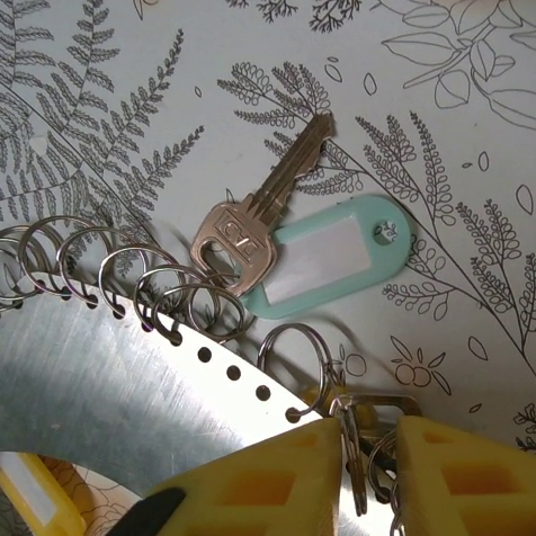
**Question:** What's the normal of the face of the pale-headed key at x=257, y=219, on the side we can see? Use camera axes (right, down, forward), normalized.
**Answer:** [-0.44, 0.00, -0.90]

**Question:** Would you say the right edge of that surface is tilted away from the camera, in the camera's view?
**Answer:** No.

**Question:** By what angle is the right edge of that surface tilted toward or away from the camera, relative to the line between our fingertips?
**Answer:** 14° toward.

